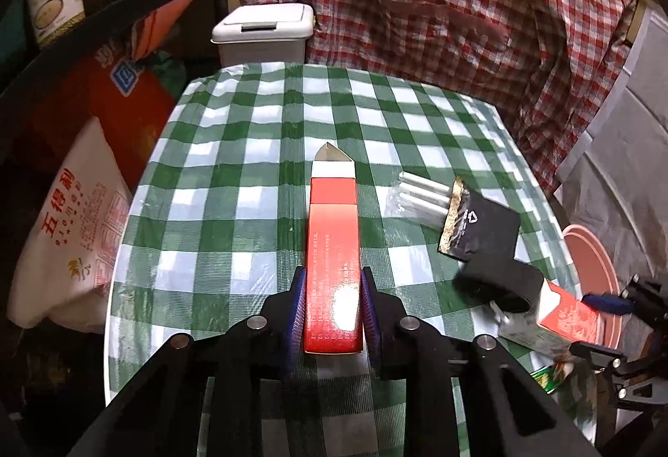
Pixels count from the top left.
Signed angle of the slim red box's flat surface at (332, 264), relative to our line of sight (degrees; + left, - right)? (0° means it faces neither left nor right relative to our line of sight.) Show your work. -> Normal (right, down, forward): x=0.04, y=-0.46, z=-0.89
Result: -2
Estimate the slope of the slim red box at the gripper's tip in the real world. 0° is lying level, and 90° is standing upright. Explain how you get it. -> Ends: upper (333, 143); lower (332, 353)
Axis, lower to upper (right, down, forward): x=0.00, y=-0.89, z=0.46
Up: x=0.13, y=-0.47, z=-0.87
Result: 1°
